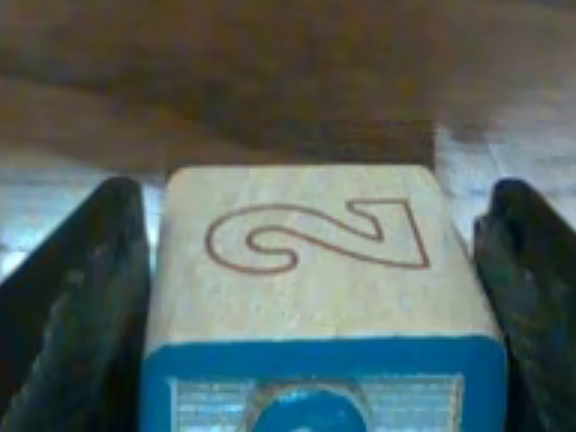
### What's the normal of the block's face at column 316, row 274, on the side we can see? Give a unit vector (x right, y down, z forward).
x=0.01, y=-0.88, z=-0.48

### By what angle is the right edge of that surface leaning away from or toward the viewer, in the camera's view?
2° away

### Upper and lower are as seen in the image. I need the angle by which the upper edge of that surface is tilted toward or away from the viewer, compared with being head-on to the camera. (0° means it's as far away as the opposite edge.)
58° away

